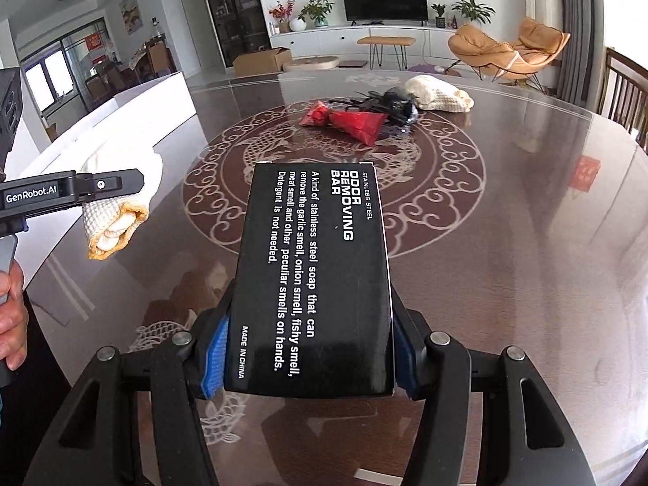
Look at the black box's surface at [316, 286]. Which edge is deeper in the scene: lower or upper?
Upper.
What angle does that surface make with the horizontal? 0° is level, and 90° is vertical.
18 degrees.
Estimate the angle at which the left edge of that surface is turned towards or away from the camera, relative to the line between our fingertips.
2 degrees away.
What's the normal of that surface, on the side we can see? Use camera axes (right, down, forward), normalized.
[0.03, -0.42, -0.91]
